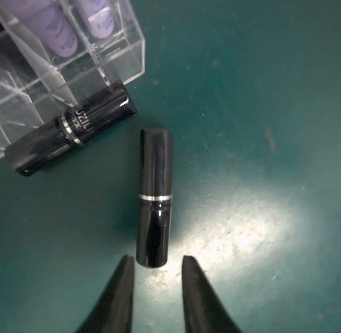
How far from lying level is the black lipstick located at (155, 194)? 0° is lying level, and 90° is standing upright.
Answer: 0 degrees
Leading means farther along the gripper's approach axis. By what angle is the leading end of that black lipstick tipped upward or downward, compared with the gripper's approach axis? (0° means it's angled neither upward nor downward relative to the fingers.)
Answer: Upward by 66 degrees
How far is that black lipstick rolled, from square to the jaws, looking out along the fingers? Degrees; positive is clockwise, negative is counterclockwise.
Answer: 3
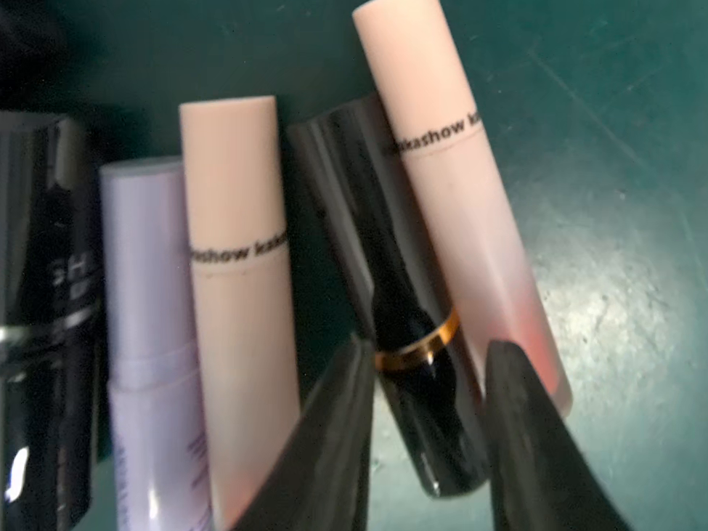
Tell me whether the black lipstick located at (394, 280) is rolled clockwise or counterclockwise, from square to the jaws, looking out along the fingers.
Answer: Counterclockwise
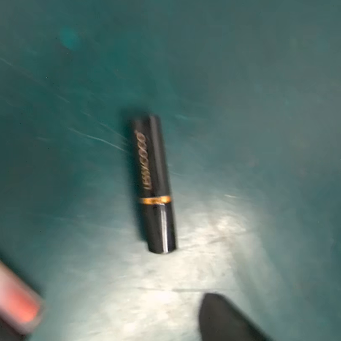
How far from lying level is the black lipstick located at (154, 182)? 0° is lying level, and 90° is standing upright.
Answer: 1 degree
